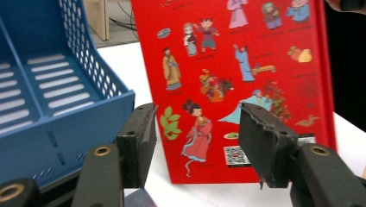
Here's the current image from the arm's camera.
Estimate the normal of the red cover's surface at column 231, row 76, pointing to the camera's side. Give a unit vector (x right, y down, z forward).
[-0.29, 0.18, -0.94]

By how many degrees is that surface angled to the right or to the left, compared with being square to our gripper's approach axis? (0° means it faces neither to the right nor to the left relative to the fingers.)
17° to the left

